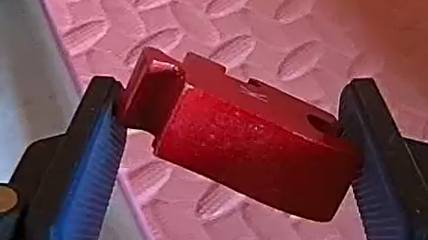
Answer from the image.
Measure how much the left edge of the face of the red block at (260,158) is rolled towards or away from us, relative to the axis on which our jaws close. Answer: 6° away
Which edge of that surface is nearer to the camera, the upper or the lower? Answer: Upper
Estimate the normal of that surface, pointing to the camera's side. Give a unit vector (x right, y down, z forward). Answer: x=-0.13, y=0.40, z=-0.91
